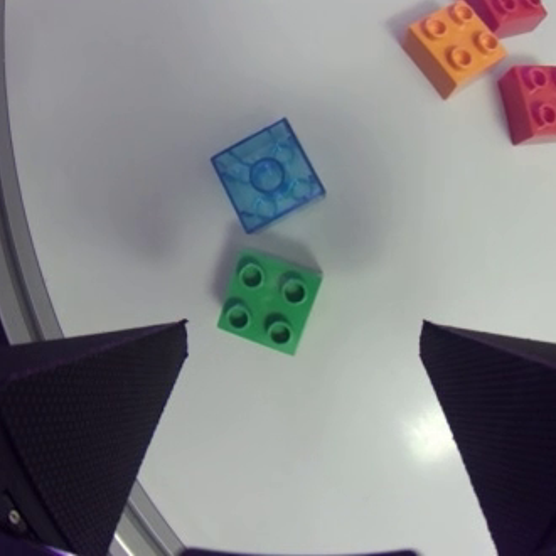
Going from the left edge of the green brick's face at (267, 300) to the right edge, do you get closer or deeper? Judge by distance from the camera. closer
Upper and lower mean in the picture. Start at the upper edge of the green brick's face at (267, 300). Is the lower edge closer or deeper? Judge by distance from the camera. deeper
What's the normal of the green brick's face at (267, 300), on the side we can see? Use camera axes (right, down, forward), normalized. (-0.12, 0.13, -0.98)
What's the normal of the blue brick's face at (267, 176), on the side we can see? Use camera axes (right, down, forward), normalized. (-0.06, 0.16, -0.99)
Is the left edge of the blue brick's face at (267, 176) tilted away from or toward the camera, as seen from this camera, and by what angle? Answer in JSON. {"direction": "away", "degrees": 5}
